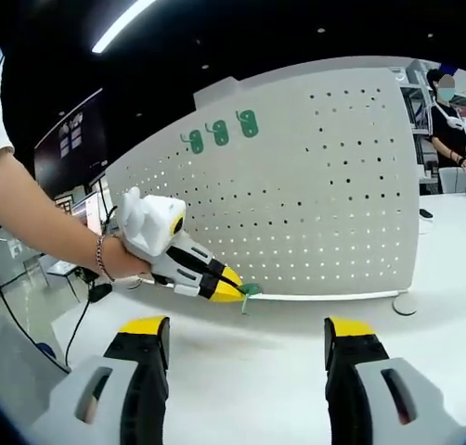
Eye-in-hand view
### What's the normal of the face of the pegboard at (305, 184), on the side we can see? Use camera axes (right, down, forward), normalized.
[-0.45, 0.30, -0.84]

